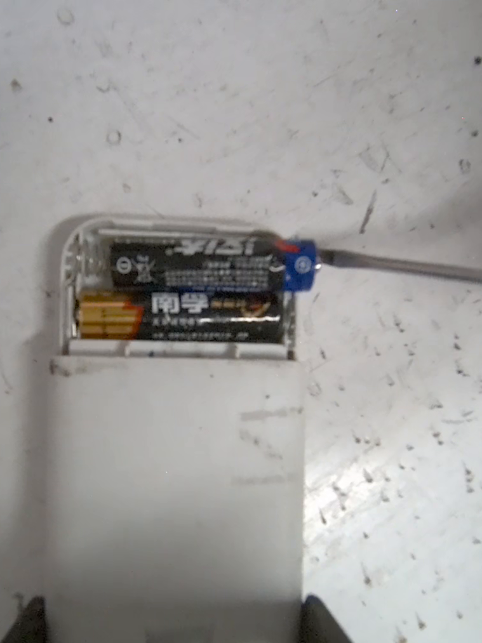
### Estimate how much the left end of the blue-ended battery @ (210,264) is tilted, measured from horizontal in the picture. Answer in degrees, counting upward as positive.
1

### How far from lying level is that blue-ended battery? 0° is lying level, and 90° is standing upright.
5 degrees

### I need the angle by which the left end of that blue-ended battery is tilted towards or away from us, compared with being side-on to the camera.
towards us by 8 degrees

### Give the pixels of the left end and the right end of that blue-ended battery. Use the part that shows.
(107,262) and (317,266)

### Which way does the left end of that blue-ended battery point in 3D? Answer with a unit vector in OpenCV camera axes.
[-0.98, -0.02, -0.21]

